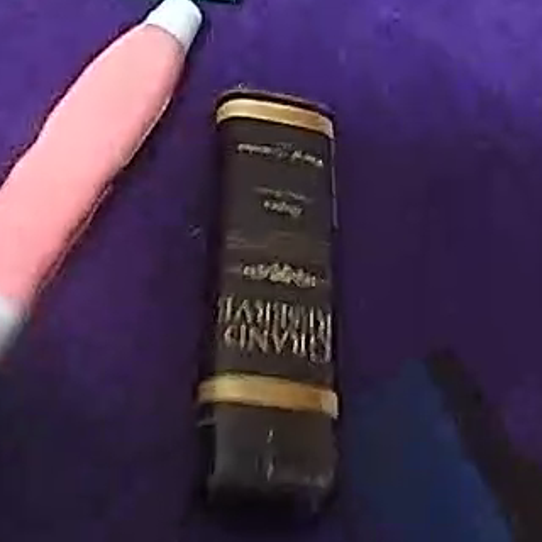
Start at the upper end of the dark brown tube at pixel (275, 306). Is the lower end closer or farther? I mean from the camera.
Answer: Closer.
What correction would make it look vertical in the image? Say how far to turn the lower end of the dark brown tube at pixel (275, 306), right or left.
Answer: Turn it 1° right.
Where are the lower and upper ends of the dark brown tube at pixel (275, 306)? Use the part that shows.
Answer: (270, 522) and (276, 90)
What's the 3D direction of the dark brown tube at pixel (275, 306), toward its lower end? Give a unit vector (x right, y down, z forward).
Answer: (-0.01, 0.89, -0.46)
